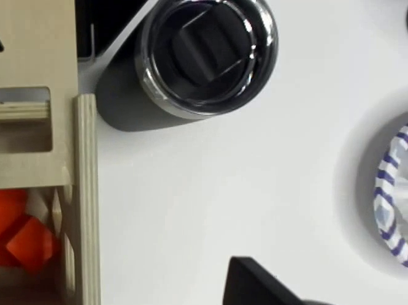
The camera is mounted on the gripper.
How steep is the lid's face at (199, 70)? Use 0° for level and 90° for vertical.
6°
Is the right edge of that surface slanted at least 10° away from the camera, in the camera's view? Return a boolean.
True
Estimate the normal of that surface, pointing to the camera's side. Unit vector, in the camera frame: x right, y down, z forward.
(0.40, 0.05, -0.91)
